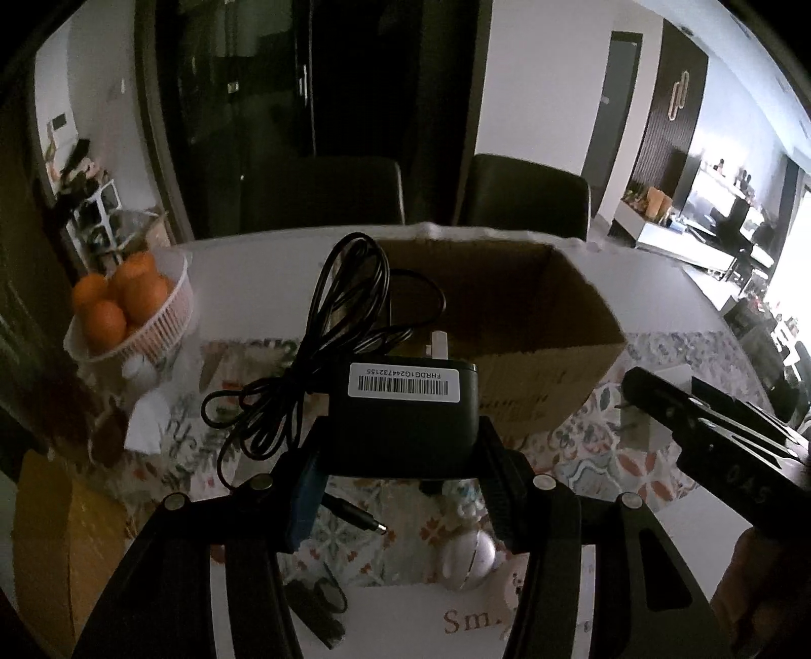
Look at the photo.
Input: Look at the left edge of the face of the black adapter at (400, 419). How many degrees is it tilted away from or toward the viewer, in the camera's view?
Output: toward the viewer by 5°
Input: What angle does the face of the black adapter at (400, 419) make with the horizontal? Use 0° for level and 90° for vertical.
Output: 28°
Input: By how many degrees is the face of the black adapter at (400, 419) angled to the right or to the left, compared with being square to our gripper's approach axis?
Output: to the right by 5°
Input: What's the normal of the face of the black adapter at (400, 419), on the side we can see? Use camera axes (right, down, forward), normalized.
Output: (0.10, -0.26, -0.96)
